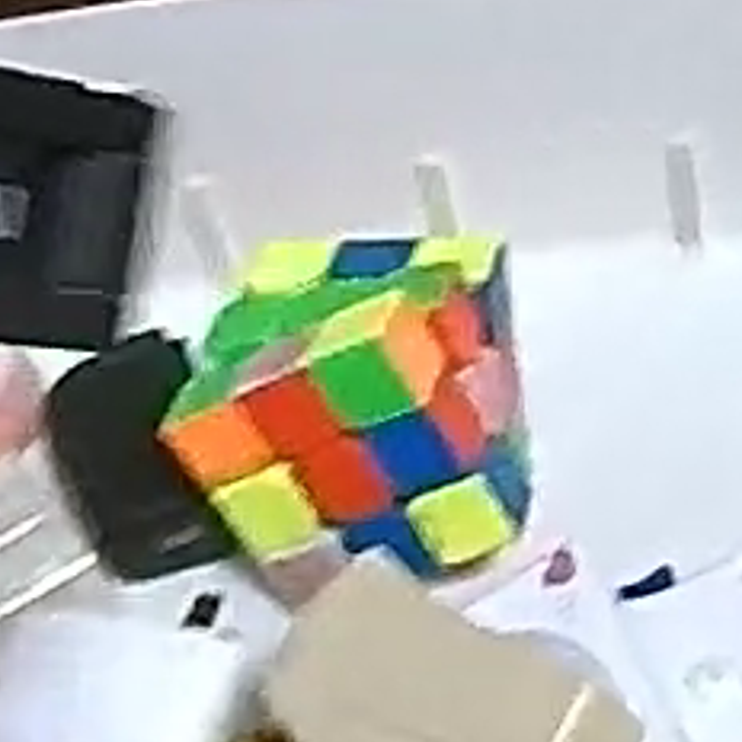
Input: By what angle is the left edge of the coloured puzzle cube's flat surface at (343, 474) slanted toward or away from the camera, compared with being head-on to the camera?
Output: 16 degrees away from the camera
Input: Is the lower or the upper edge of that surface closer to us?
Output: The upper edge
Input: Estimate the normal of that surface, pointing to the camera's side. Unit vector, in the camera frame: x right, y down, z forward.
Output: x=-0.22, y=0.51, z=-0.83
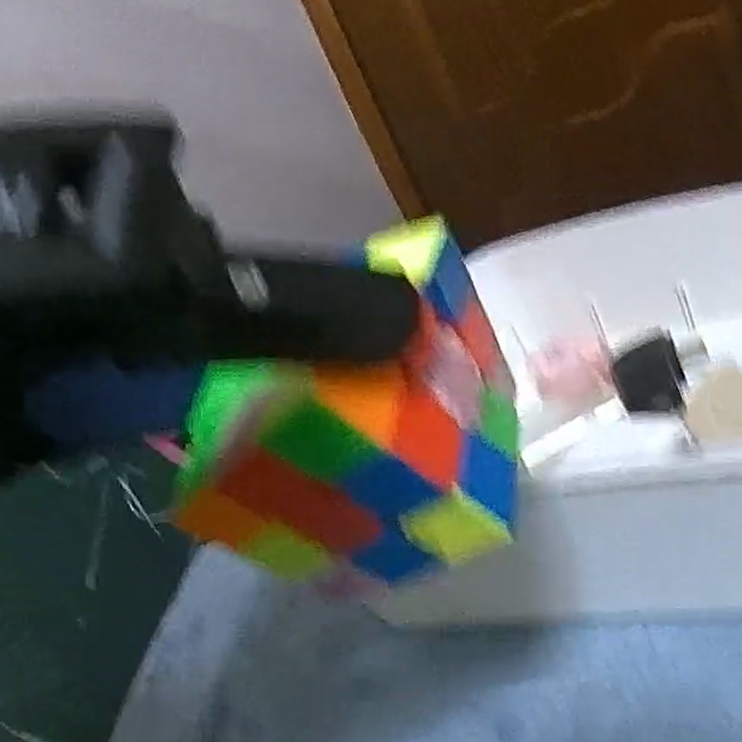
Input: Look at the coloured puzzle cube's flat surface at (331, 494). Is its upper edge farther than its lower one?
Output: No
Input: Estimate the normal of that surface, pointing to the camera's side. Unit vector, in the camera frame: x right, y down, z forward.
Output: x=-0.07, y=0.67, z=-0.74
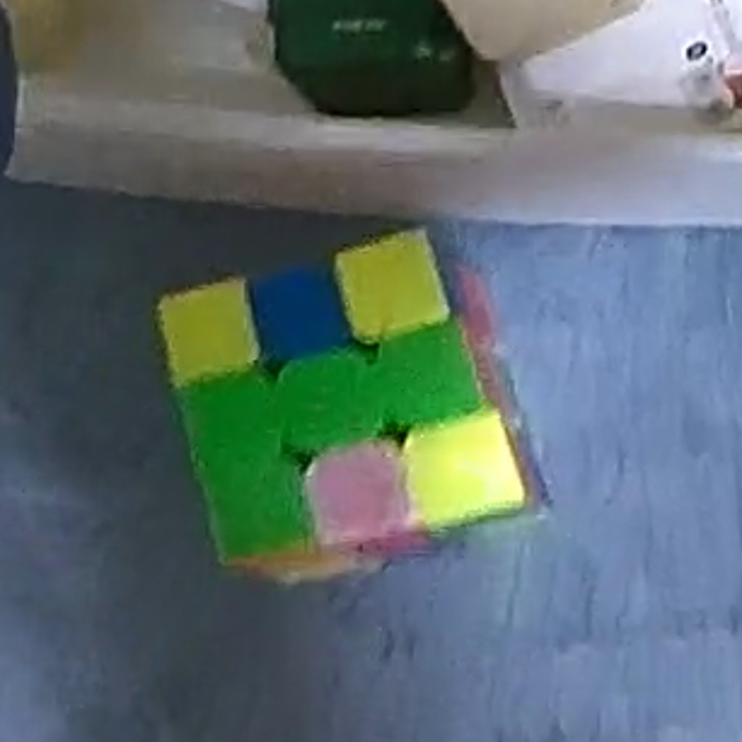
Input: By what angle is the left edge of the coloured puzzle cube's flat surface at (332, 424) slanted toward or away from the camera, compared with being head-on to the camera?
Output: 15 degrees away from the camera
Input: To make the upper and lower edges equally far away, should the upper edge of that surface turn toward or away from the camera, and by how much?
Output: Turn it 7 degrees toward the camera
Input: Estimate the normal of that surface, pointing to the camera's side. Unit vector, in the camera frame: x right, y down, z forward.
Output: x=-0.23, y=-0.15, z=-0.96
